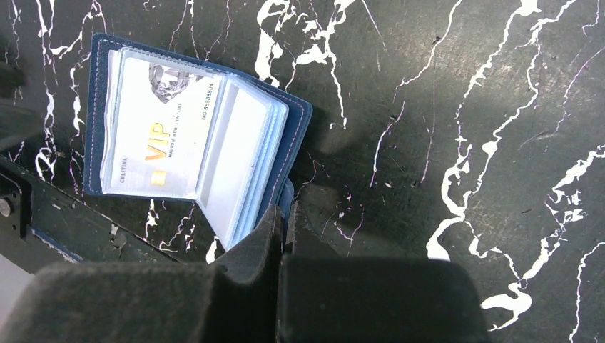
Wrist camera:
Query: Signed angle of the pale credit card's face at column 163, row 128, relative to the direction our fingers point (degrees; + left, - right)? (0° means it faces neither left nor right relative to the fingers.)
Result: -20
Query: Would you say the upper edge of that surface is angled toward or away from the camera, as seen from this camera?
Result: toward
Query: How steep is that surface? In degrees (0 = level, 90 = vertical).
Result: 43°
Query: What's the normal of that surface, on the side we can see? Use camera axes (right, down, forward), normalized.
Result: [0.34, 0.48, -0.81]
